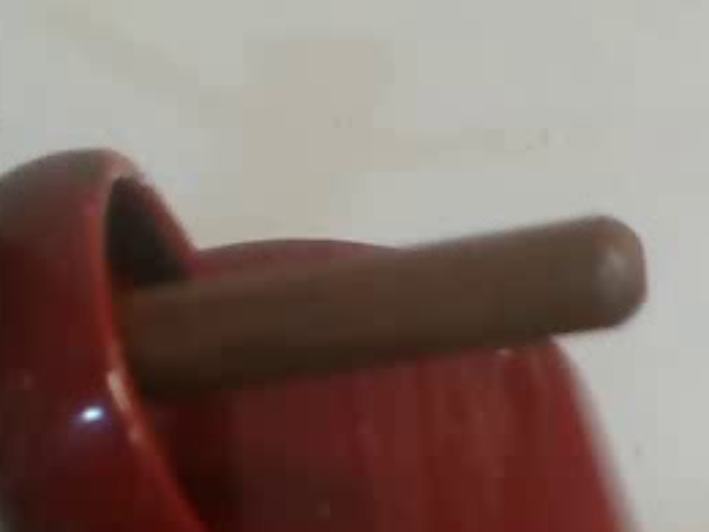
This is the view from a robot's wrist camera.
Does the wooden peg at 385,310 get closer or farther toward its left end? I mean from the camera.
Farther
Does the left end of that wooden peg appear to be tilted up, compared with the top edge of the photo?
No
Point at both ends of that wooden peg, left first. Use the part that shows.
126,356 and 643,264
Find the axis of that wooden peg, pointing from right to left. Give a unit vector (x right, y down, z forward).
(-0.95, 0.18, 0.24)
